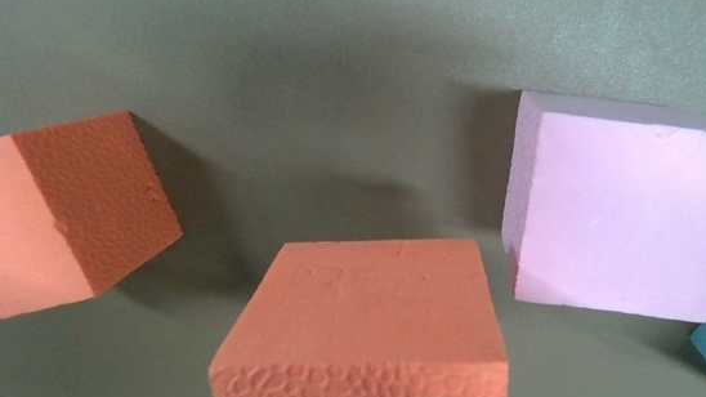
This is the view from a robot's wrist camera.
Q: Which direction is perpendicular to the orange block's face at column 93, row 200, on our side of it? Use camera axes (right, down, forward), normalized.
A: [0.93, -0.25, -0.28]
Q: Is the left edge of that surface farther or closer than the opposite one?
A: closer
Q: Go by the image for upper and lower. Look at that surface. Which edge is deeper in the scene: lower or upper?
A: upper
